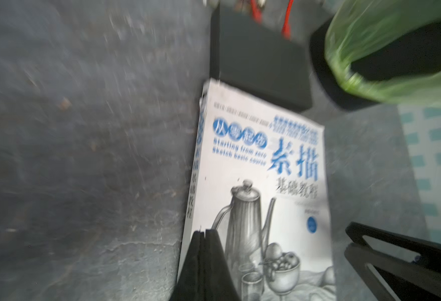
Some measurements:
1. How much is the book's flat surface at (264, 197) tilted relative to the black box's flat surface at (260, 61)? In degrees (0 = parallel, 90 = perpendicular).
2 degrees.
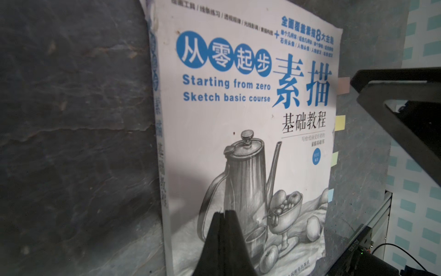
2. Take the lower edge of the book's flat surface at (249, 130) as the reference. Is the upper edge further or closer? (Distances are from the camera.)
Closer.
